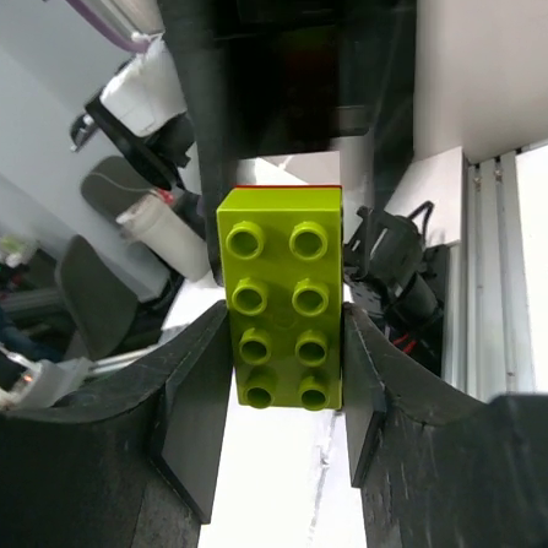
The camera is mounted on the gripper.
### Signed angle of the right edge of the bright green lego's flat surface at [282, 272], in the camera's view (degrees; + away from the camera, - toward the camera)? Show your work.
Normal (right, down, forward): (-0.15, 0.40, -0.90)
Result: -9

